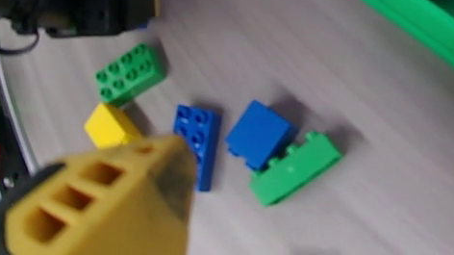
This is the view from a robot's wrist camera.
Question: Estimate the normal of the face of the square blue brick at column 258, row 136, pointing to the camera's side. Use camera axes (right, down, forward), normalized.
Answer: x=-0.40, y=-0.14, z=-0.91

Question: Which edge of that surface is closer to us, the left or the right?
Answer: Right

